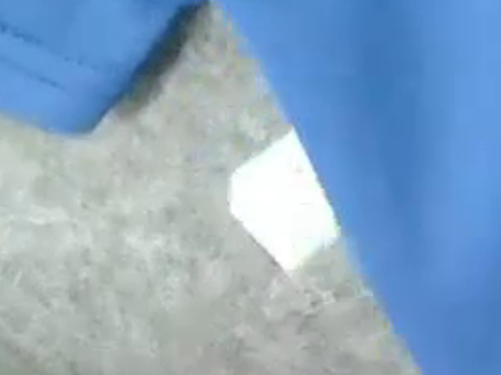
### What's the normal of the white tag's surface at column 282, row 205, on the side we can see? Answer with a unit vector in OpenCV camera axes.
[-0.42, 0.42, -0.81]

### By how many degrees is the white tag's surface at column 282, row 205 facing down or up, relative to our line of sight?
Down by 28°

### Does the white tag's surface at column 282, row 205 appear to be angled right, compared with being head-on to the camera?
No

